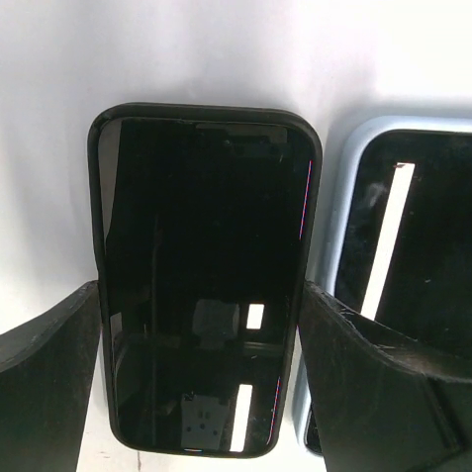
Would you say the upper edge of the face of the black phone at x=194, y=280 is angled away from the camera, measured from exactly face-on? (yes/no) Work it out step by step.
Normal (right, down, forward): x=0.03, y=0.37, z=-0.93
Result: no
